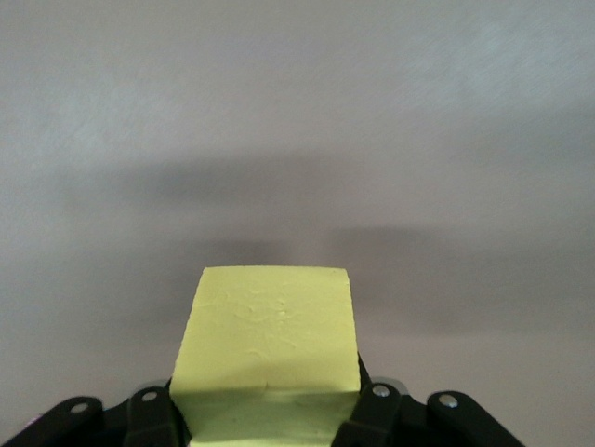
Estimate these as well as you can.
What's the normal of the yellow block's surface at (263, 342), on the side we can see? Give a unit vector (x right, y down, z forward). x=-0.01, y=-0.81, z=-0.58
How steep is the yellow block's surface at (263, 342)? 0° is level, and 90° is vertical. 70°
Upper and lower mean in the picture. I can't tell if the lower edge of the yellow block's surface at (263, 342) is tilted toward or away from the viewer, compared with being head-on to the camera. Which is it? toward the viewer
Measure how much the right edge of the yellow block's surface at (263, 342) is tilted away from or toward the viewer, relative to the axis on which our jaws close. 0°
